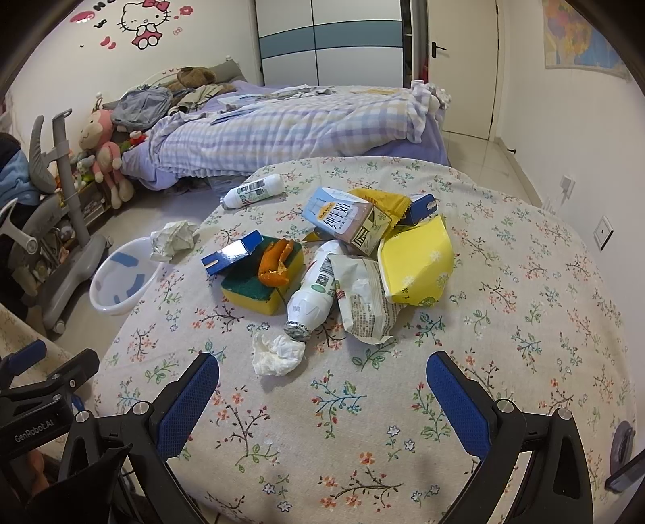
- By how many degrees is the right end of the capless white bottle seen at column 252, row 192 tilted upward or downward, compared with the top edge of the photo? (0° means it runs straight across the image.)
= 20 degrees up.
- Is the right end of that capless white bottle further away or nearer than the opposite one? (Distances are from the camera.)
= Nearer.
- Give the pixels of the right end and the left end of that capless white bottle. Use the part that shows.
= column 283, row 181 and column 221, row 204
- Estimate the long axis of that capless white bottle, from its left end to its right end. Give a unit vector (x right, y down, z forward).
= (0.96, -0.27, -0.08)
